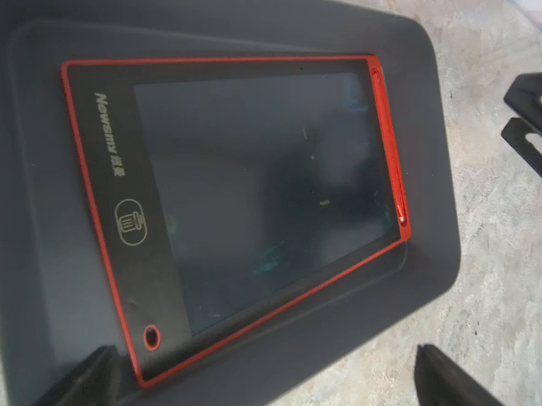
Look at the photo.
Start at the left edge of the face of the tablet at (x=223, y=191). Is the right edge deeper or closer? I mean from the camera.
deeper
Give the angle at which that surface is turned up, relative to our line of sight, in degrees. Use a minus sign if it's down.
1
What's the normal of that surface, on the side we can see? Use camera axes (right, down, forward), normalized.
[0.53, 0.01, -0.85]
